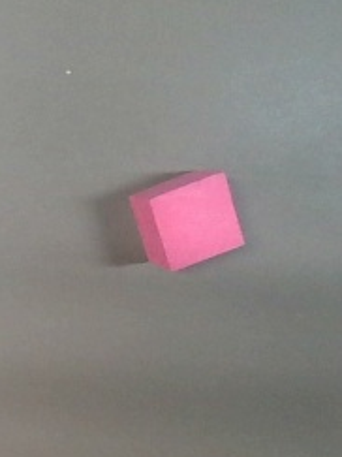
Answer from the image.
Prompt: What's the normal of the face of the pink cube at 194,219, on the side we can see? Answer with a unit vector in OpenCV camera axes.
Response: x=0.27, y=0.08, z=-0.96

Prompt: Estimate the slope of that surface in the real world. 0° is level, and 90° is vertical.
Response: 1 deg.

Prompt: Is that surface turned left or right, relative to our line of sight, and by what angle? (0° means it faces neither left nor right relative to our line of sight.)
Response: Right by 18 deg.

